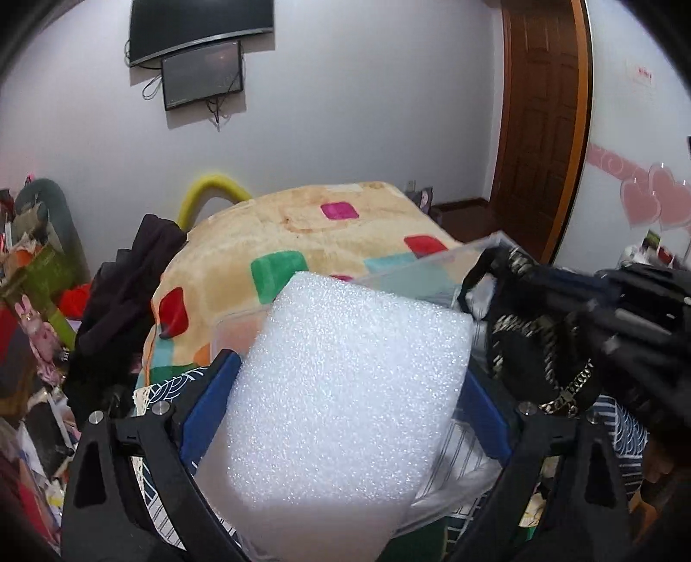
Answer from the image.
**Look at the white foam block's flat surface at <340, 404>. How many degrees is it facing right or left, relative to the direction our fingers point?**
Left by 7 degrees.

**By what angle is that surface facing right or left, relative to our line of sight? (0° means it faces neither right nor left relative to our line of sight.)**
Left by 6 degrees.

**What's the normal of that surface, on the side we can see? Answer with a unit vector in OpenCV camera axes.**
x=-0.09, y=-0.39, z=-0.92

